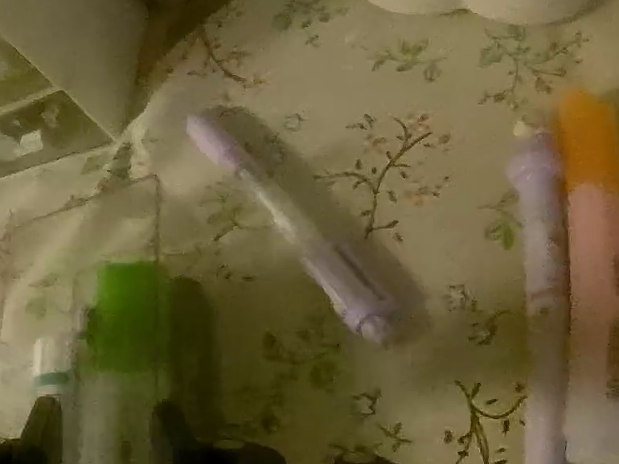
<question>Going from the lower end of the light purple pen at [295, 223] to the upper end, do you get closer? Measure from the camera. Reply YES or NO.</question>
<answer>NO</answer>
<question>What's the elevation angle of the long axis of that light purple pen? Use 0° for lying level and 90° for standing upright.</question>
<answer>1 deg</answer>
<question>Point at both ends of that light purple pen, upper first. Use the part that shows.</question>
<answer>[192, 113] and [391, 339]</answer>
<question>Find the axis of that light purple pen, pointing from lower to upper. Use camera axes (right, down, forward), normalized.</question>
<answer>(-0.56, -0.62, 0.55)</answer>
